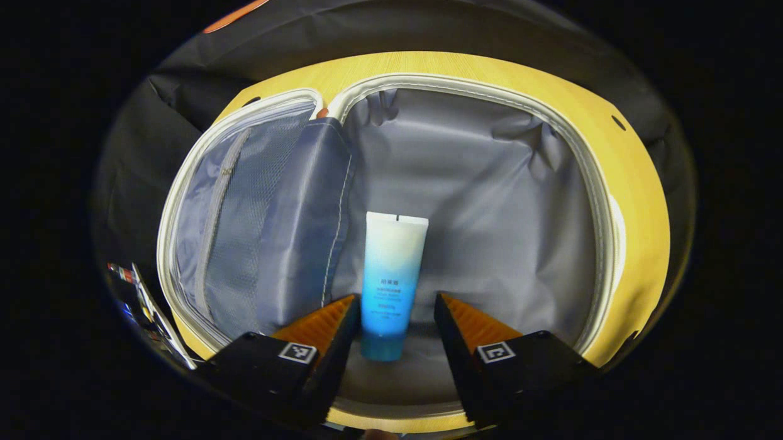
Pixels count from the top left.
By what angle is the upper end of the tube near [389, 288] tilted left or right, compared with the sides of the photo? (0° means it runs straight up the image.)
7 degrees right
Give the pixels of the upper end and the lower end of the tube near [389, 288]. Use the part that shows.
[398, 214] and [380, 361]
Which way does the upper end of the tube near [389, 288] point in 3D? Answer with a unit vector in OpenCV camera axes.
(0.11, -0.99, 0.01)
